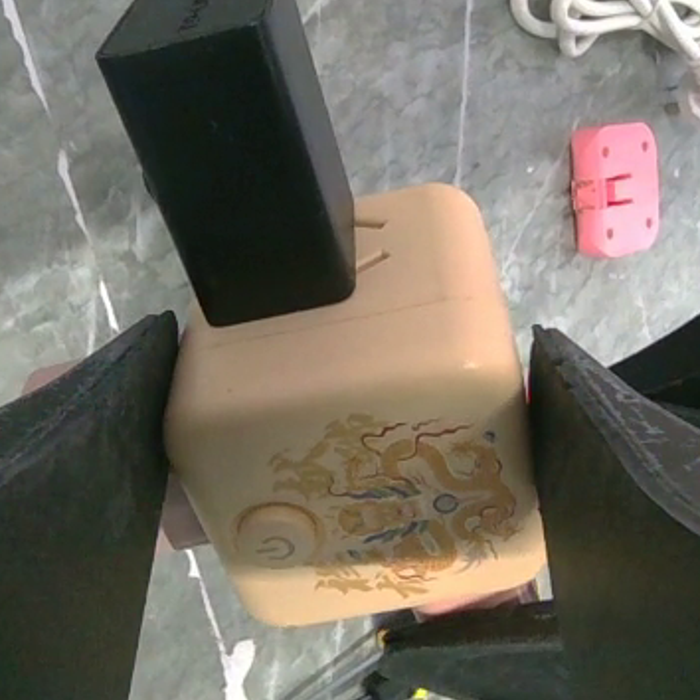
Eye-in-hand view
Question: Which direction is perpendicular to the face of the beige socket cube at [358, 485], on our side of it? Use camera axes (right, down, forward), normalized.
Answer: (-0.04, 0.57, -0.82)

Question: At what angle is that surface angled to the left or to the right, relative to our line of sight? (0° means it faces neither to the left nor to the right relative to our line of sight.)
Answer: Left by 2°.

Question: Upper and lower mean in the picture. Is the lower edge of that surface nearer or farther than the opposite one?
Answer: Farther.

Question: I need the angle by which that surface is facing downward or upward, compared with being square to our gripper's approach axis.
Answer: Up by 23°.

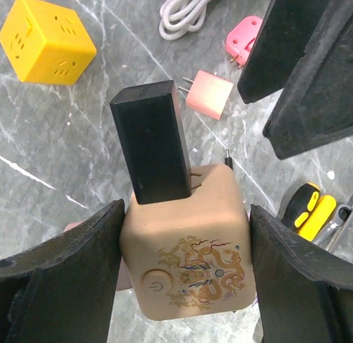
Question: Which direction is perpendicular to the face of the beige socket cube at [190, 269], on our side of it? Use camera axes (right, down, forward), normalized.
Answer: (-0.07, 0.35, -0.94)

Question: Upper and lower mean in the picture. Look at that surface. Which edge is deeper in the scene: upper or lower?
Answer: Lower.

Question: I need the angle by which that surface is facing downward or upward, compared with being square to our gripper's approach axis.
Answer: Up by 30°.

